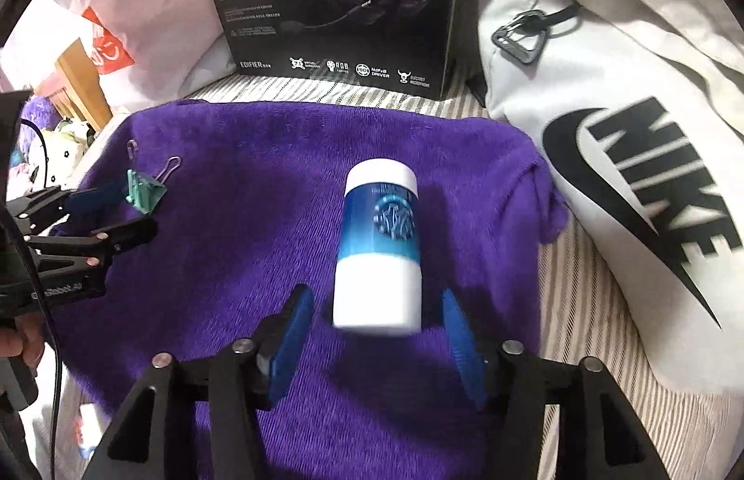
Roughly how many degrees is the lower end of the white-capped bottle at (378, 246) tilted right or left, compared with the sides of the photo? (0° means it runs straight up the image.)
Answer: 5 deg left
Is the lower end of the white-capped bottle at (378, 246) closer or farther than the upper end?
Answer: Closer
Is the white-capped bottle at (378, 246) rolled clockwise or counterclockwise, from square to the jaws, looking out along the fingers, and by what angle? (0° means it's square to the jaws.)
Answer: 6 deg clockwise
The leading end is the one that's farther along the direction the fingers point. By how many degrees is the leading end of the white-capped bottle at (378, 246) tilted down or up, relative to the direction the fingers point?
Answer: 46 deg up
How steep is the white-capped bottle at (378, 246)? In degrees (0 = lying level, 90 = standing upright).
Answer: 0 deg
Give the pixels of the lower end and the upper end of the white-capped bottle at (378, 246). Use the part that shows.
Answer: (370, 334) and (385, 158)
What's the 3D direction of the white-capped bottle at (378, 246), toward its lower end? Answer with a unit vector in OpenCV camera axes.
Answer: (-0.09, 0.91, -0.41)
